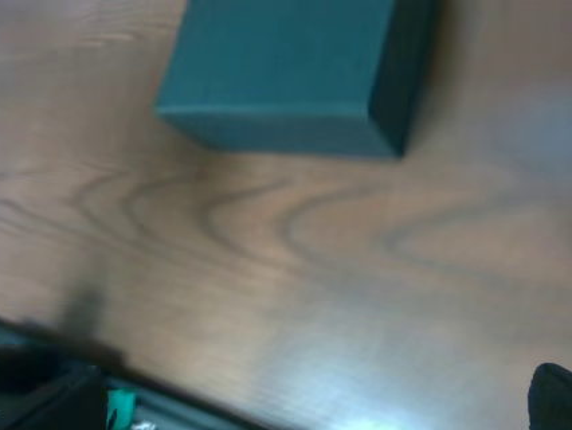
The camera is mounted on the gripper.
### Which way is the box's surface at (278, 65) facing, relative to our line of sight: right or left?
left

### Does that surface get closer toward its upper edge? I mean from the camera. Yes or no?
no

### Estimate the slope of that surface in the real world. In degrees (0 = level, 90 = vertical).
1°

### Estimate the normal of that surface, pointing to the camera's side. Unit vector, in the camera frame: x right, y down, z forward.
(-0.51, -0.26, -0.82)

